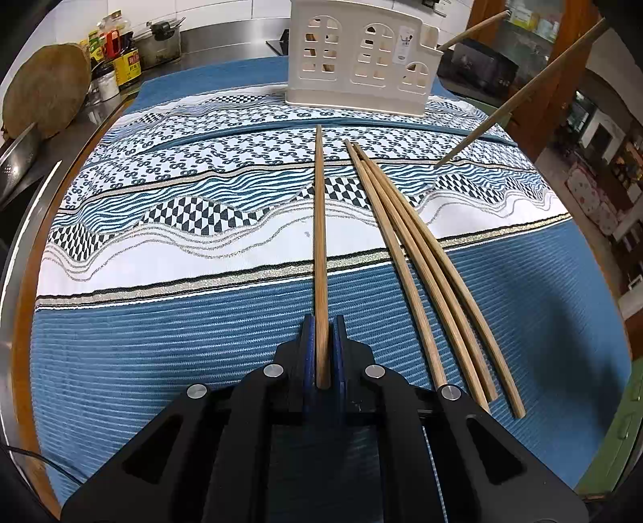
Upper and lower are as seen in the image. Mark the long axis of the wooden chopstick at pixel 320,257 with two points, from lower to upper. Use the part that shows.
322,388 and 318,125
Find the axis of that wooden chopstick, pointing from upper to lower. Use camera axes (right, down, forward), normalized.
(0.02, 0.84, -0.54)
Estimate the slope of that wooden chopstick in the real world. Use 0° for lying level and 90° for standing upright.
2 deg
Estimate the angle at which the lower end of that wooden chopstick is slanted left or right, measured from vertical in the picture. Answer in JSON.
{"direction": "right", "degrees": 1}
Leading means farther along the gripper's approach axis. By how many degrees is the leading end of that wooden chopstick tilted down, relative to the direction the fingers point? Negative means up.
-42
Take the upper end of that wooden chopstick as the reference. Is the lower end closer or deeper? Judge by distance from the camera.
Closer
